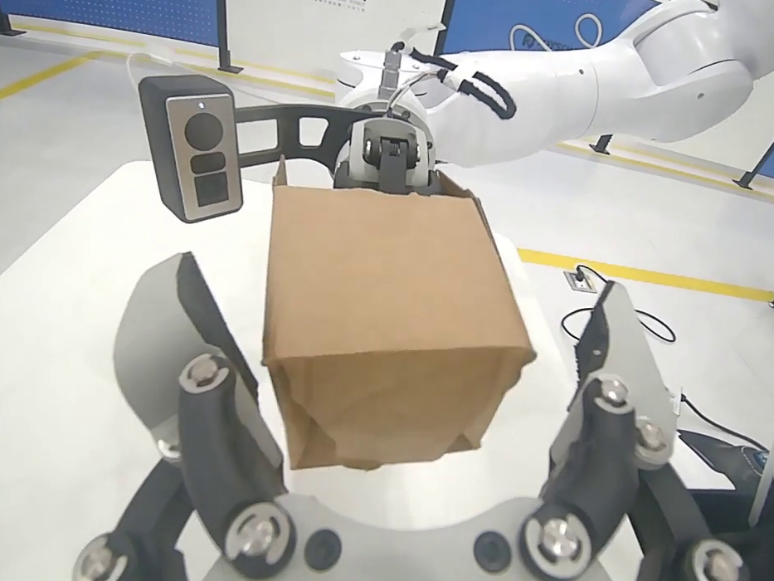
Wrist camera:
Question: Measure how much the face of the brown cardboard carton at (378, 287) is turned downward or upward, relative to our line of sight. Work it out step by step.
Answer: Normal (right, down, forward): [0.08, -0.61, -0.79]
Result: 38° upward

